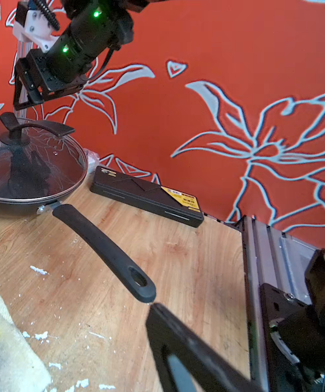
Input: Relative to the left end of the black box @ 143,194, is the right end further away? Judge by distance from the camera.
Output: Yes
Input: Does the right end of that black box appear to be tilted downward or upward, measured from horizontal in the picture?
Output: Down
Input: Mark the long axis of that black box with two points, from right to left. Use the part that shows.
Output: 205,215 and 92,178
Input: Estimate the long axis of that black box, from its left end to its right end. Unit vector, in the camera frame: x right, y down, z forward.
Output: [0.91, 0.31, 0.28]
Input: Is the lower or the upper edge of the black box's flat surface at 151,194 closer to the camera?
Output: Lower
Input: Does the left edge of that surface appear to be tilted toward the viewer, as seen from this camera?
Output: Yes
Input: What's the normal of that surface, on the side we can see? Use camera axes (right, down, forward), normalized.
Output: [0.41, -0.76, -0.50]
